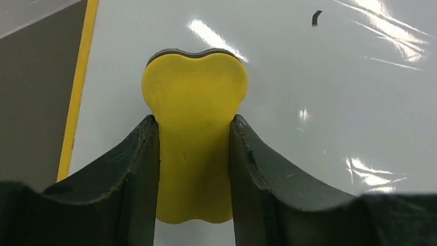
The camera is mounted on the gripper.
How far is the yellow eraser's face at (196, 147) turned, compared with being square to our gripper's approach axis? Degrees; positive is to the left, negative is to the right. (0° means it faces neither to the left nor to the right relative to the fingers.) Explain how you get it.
Normal (right, down, forward): (0.09, 0.30, -0.95)
Fingers: (-0.03, -0.84, 0.54)
Result: -3
